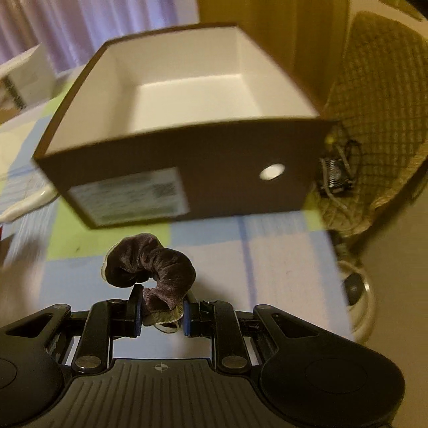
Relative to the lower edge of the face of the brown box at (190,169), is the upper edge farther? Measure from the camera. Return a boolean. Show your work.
Normal (right, down, forward): (0.11, 0.81, -0.58)
Result: false

